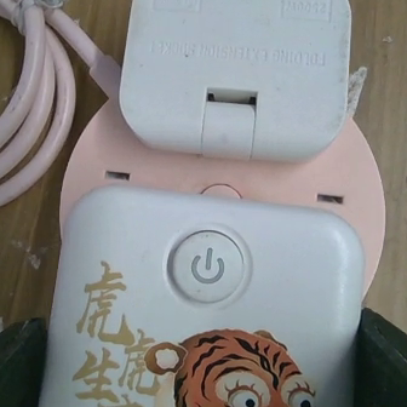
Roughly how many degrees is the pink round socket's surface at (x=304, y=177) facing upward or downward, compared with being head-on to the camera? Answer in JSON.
{"direction": "up", "degrees": 10}
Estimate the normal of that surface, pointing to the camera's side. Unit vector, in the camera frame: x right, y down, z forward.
x=0.02, y=-0.12, z=-0.99
